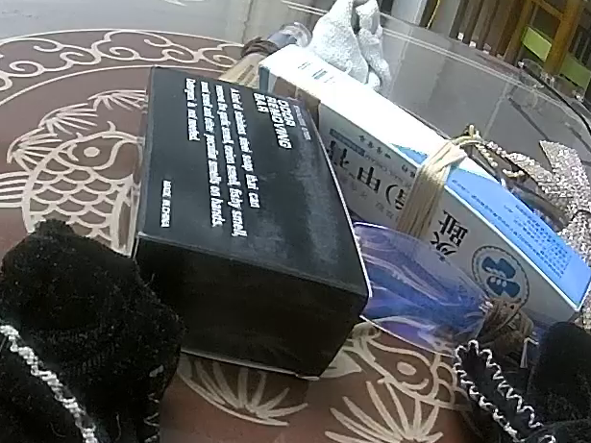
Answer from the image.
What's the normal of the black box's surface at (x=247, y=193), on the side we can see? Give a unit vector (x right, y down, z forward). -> (0.36, -0.78, -0.52)
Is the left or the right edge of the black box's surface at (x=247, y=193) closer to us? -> Left
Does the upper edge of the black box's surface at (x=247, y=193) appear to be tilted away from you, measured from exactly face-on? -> Yes
